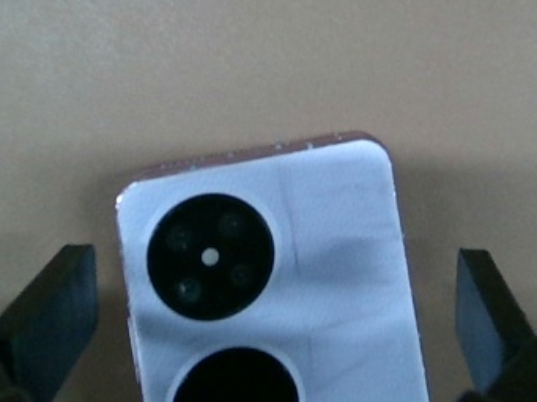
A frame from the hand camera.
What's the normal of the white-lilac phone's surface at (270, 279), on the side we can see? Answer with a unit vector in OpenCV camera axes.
[0.05, 0.18, -0.98]
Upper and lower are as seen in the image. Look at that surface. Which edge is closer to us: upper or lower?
The upper edge
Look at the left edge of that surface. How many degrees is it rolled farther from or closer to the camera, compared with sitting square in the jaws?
Closer to the camera by 8 degrees
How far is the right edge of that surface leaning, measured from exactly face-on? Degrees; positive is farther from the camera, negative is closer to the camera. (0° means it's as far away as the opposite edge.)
3
